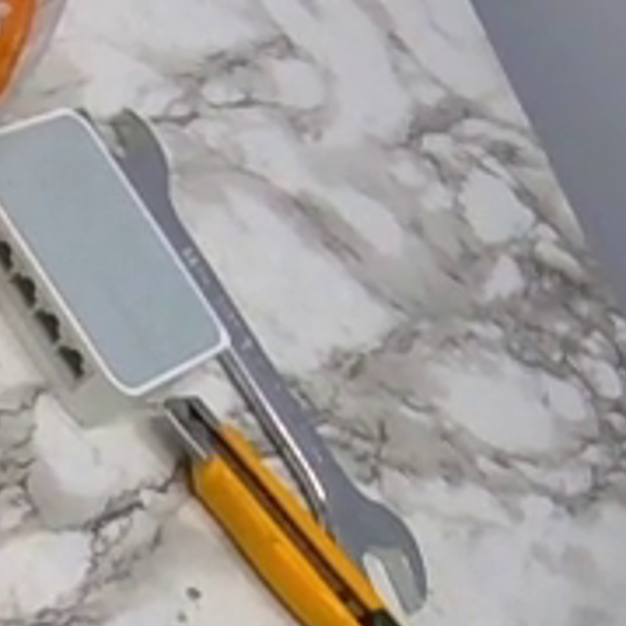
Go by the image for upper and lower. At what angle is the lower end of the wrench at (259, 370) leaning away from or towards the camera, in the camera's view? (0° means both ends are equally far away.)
4 deg towards the camera.
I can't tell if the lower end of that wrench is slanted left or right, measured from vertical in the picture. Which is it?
Right.
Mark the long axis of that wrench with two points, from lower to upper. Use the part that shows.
(408, 613) and (107, 125)
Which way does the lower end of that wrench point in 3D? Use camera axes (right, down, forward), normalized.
[0.53, 0.84, -0.08]
